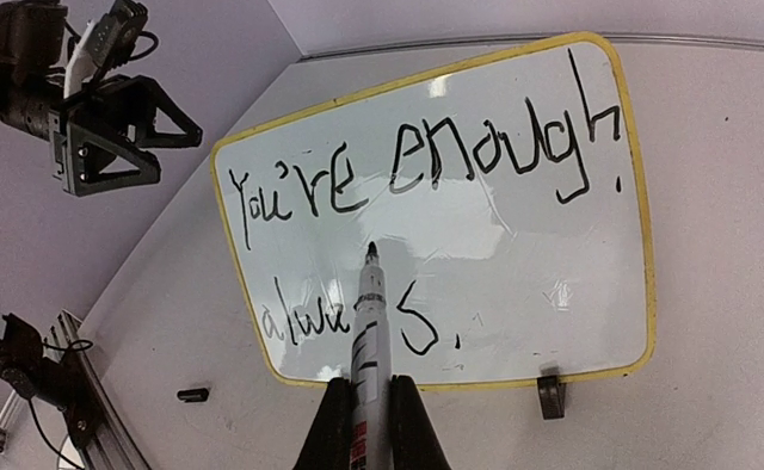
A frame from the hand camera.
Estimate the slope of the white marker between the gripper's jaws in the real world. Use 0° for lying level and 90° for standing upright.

16 degrees

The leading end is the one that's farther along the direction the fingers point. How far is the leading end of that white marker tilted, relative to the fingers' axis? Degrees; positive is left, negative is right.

-1

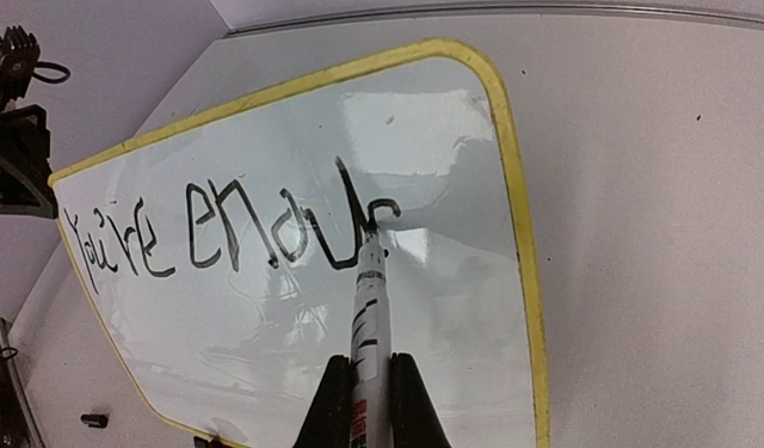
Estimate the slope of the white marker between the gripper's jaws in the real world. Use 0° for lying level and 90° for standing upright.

26 degrees

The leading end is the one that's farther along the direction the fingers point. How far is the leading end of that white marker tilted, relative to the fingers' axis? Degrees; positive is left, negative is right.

0

